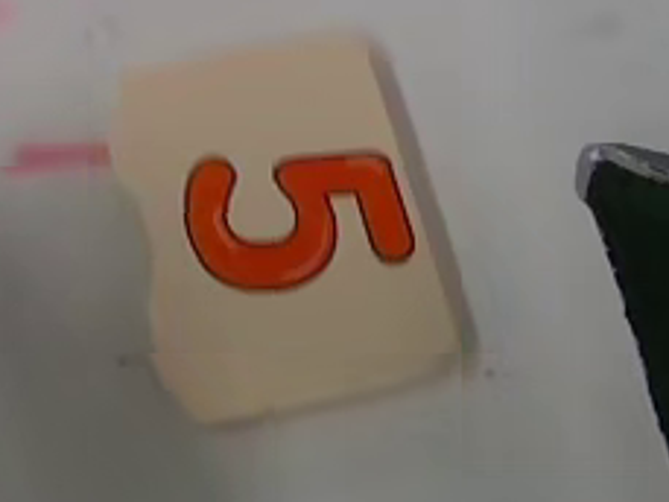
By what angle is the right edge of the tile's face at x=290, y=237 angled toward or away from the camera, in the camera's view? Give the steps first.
Normal (right, down, forward): (0.14, -0.27, -0.95)
Result: away by 6 degrees
